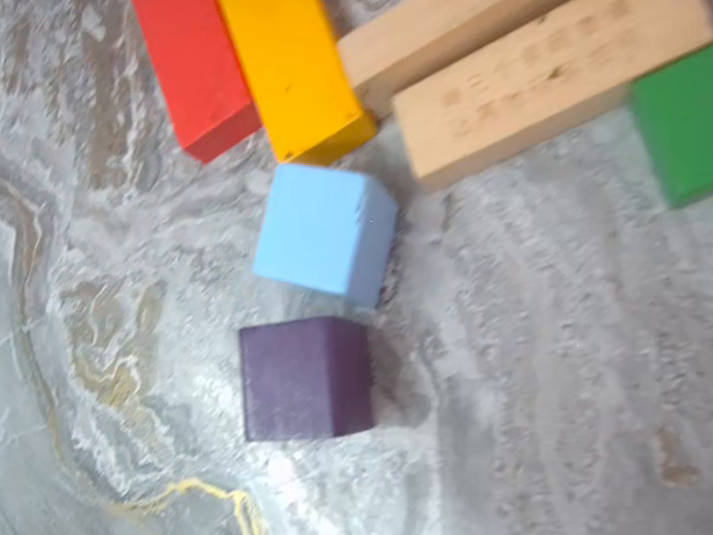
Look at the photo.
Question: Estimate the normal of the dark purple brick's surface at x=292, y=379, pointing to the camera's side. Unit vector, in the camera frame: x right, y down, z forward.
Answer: [-0.31, -0.12, -0.94]

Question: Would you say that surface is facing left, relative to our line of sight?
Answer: yes

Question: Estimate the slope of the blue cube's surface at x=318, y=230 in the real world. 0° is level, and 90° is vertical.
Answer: 1°

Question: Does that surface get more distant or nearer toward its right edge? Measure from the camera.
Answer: nearer

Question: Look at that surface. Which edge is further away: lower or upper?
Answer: upper

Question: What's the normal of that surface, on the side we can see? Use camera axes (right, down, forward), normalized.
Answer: [-0.31, -0.17, -0.94]

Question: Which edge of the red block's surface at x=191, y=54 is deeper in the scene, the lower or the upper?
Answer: upper

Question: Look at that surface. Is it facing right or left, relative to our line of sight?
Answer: left

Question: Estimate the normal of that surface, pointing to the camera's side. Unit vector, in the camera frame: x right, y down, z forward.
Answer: [-0.31, -0.17, -0.93]

